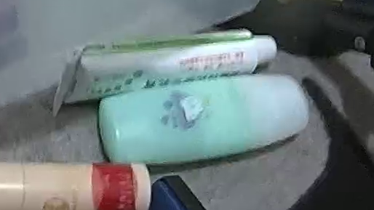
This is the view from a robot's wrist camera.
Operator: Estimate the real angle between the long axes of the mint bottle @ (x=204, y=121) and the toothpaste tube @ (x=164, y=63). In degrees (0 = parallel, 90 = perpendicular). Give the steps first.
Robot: Ends: right (x=308, y=102); left (x=98, y=136)
Axis, left to right (right, down, forward): [0.87, -0.11, 0.48]
Other ends: right (x=276, y=43); left (x=50, y=81)
Other axis, left to right: [0.83, -0.17, 0.53]
Result: 5°.
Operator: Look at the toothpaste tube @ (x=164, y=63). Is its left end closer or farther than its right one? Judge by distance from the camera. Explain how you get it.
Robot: Ends: left (x=50, y=81); right (x=276, y=43)
Axis, right to left (right, down, forward): [-0.83, 0.17, -0.53]
Result: Closer.
